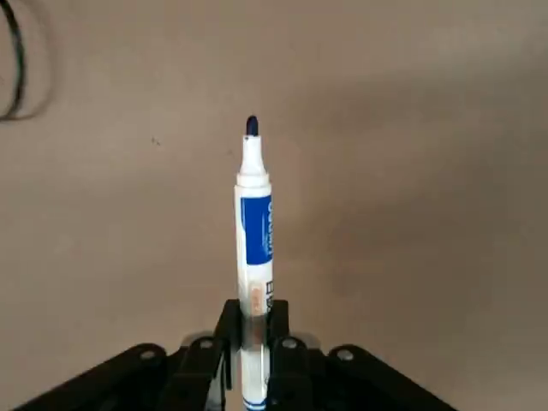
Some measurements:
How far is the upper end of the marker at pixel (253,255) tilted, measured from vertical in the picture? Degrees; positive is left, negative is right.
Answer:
1
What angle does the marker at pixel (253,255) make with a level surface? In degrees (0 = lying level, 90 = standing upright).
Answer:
3 deg
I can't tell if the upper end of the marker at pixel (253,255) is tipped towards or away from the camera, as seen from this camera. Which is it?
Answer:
towards
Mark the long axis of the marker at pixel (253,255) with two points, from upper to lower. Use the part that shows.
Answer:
(252,116) and (255,410)
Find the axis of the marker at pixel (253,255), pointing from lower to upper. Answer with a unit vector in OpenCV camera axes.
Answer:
(0.00, -0.98, -0.19)
